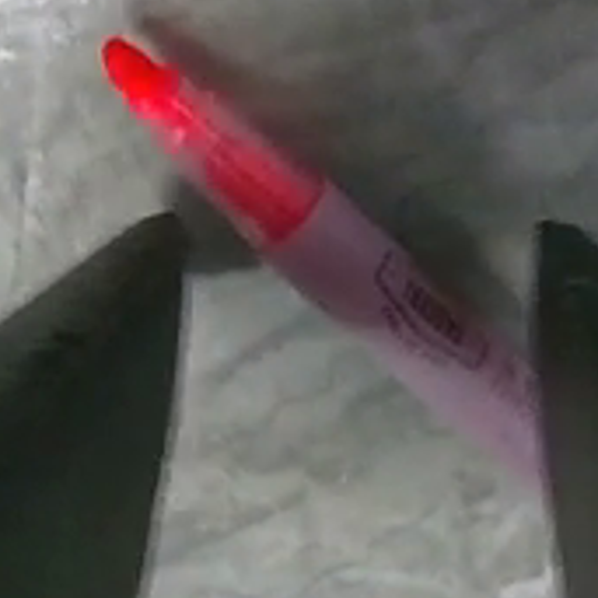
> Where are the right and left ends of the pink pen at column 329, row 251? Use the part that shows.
column 559, row 457 and column 103, row 47
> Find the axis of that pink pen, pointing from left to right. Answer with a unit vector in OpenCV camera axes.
(0.68, 0.58, 0.45)
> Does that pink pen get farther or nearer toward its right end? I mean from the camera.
farther
